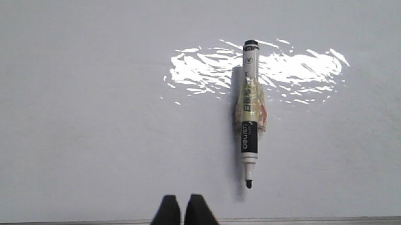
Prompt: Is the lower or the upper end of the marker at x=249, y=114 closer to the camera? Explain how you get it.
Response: Ends: upper x=251, y=40; lower x=248, y=187
Axis, lower to upper (right, down, forward): (0.06, -0.94, 0.32)
Result: Lower

